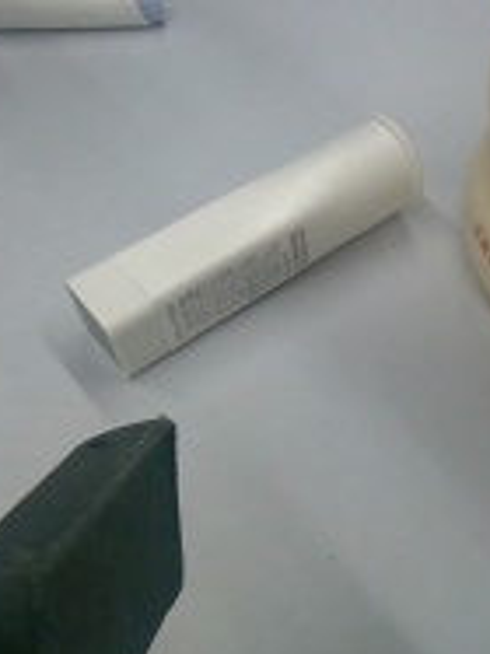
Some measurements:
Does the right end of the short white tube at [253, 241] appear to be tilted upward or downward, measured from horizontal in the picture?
upward
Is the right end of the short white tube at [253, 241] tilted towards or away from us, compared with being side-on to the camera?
away from us
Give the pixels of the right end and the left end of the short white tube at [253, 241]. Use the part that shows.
[410, 150] and [95, 334]
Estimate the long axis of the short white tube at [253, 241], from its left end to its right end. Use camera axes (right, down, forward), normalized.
[0.82, -0.52, 0.25]
